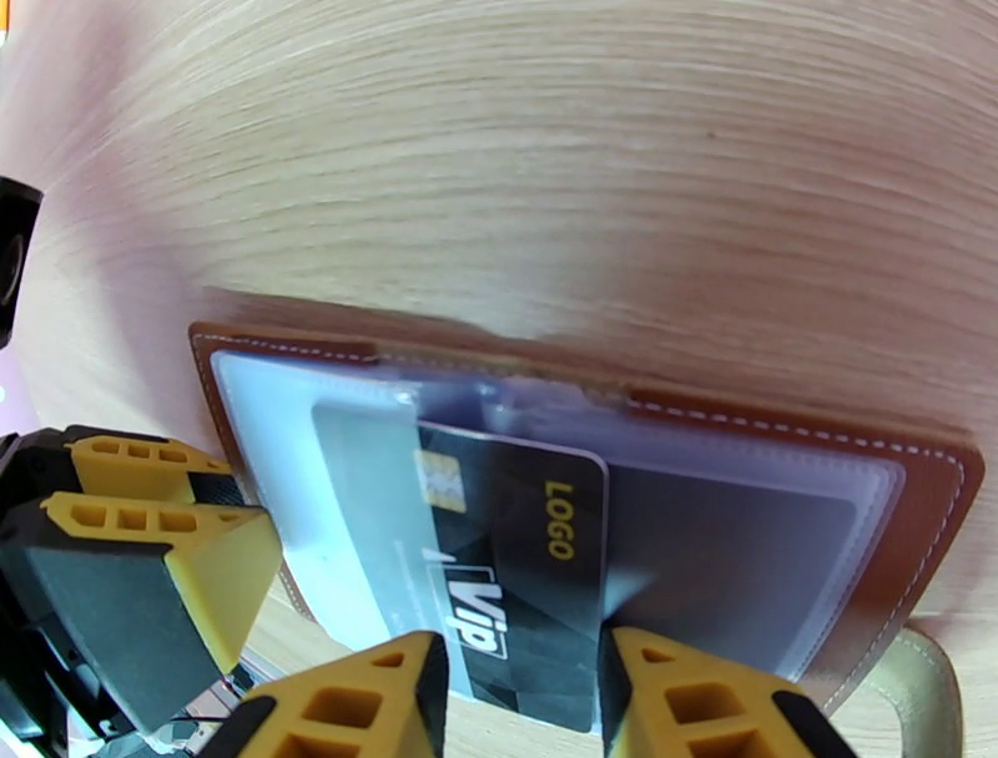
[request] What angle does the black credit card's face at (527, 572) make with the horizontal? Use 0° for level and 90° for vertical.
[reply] 6 degrees
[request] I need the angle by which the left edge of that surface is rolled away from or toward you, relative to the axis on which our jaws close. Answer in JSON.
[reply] {"direction": "away", "degrees": 21}
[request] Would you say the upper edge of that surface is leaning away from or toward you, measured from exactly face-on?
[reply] Toward
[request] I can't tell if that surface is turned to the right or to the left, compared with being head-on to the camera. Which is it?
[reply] Left
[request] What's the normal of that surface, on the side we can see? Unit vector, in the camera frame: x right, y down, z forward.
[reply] x=-0.38, y=0.38, z=-0.84
